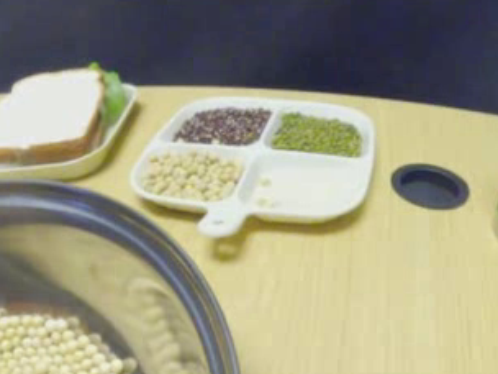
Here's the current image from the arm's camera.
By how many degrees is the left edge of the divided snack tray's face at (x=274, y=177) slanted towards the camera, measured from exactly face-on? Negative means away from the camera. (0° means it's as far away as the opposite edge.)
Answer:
-1
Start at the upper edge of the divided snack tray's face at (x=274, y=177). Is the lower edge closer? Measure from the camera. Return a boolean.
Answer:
True
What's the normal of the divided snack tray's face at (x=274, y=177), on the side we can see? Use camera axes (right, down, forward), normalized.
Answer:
x=-0.05, y=-0.80, z=-0.60
